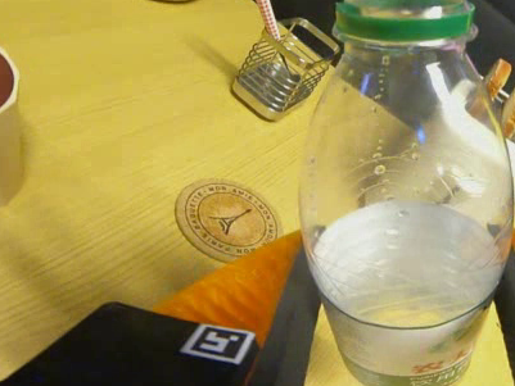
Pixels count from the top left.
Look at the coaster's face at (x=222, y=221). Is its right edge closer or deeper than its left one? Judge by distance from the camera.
Deeper

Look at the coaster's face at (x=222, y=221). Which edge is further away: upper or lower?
The upper edge

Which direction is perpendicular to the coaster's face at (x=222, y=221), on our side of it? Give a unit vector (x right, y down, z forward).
(0.30, -0.67, -0.68)

